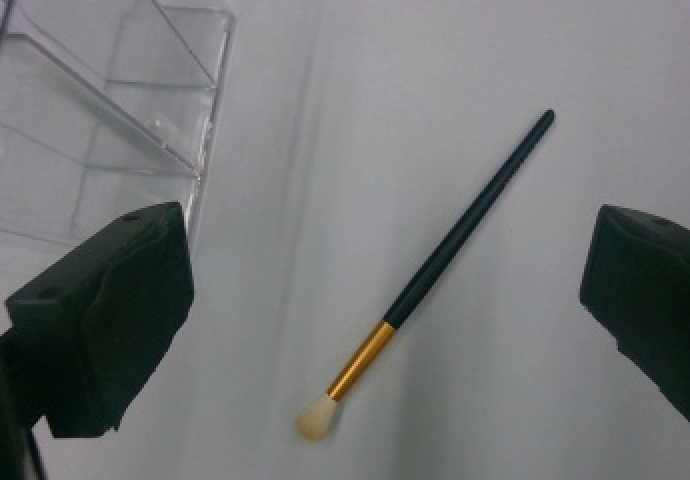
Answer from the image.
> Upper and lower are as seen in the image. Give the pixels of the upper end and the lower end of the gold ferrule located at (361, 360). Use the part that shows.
(389, 324) and (331, 397)
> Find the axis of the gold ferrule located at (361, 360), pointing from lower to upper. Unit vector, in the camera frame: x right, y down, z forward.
[0.64, -0.77, 0.05]
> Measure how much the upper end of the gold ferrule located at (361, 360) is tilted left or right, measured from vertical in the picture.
39 degrees right
